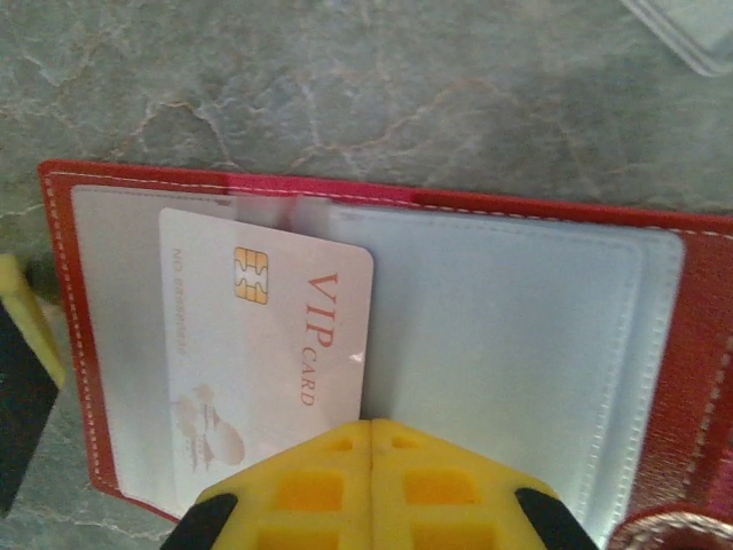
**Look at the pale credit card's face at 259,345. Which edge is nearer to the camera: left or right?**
Right.

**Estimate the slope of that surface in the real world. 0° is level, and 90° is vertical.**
1°.

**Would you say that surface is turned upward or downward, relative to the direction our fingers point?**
Up.

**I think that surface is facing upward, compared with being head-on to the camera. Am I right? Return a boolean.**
False

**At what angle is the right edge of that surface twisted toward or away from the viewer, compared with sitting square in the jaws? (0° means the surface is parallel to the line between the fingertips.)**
Toward by 22°.

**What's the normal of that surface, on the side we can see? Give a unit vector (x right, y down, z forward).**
[-0.38, 0.26, -0.89]

